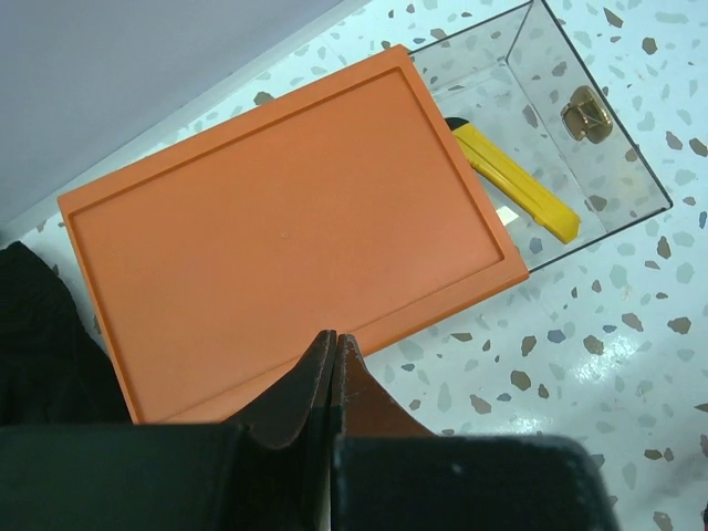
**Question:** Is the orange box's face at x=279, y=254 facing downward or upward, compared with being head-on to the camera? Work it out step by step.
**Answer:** Normal (right, down, forward): x=-0.05, y=-0.18, z=-0.98
Result: upward

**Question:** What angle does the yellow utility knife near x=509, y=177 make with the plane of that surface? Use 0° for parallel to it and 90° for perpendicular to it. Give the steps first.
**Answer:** Ends: right x=576, y=236; left x=444, y=120
Axis, left to right (right, down, forward): x=0.73, y=0.68, z=-0.10
Other normal: x=-0.05, y=-0.18, z=-0.98
Result: 4 degrees

